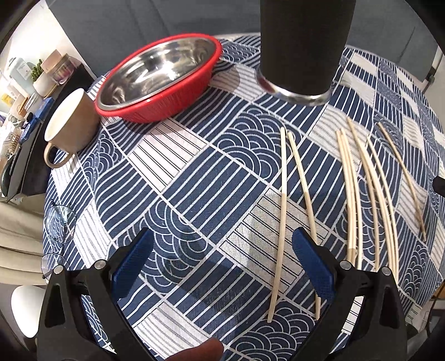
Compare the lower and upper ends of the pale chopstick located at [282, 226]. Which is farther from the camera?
upper
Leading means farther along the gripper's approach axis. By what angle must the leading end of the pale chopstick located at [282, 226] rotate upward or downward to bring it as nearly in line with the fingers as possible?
turn it down by 55 degrees
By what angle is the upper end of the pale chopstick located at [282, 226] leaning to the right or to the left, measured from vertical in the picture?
right by 4 degrees
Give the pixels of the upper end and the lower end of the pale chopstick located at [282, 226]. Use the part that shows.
[282, 127] and [268, 322]
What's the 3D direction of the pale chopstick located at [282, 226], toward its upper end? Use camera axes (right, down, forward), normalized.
[0.13, -0.93, 0.33]
